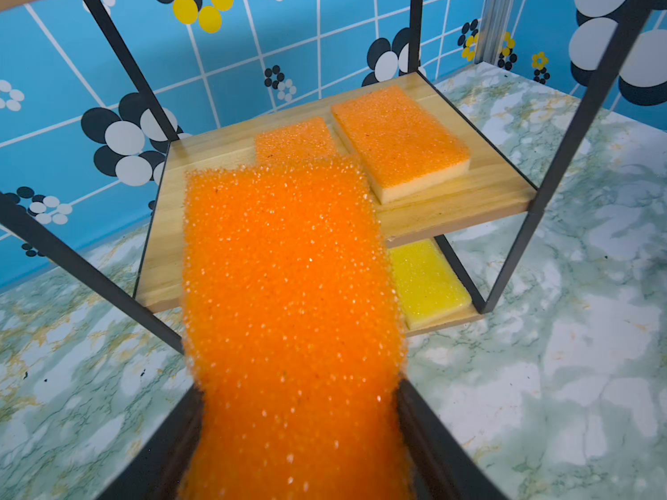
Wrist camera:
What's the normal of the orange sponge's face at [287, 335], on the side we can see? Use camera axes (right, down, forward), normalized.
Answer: x=0.12, y=-0.41, z=-0.90
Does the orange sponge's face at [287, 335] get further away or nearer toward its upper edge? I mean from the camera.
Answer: further away
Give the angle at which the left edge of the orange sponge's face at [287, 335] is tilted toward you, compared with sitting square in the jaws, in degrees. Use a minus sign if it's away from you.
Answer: 1
